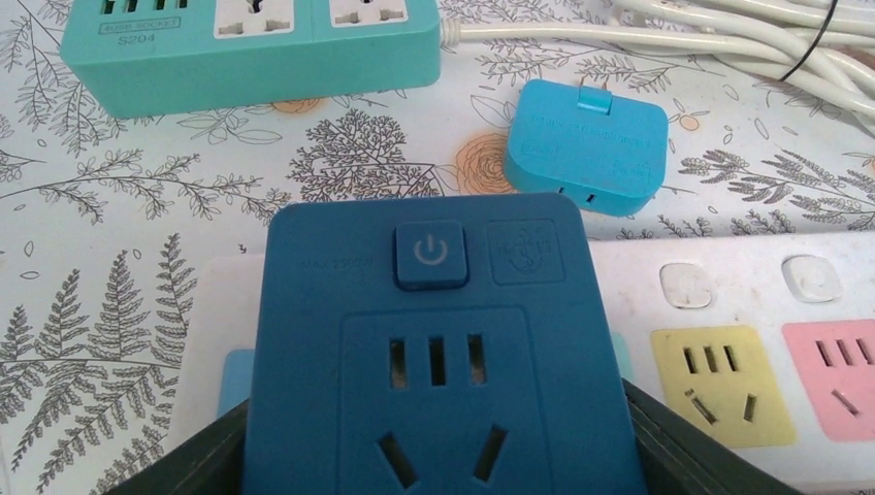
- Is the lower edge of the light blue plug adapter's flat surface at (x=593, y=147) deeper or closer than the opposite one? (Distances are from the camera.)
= closer
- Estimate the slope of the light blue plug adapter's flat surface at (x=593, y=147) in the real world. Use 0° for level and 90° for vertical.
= 1 degree
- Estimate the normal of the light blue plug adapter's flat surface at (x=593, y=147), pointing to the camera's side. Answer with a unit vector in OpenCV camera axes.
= (0.02, -0.42, -0.91)
